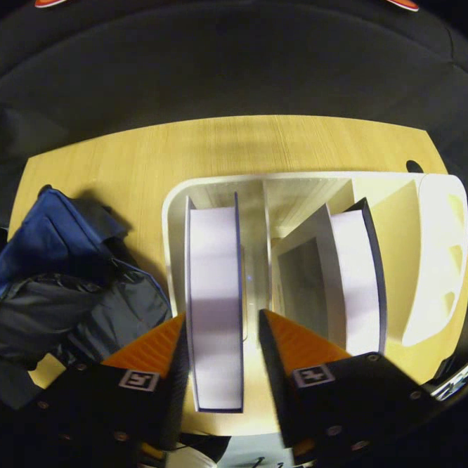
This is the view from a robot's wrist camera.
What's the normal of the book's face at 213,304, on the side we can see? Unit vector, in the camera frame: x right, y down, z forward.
x=-0.07, y=-0.21, z=-0.98
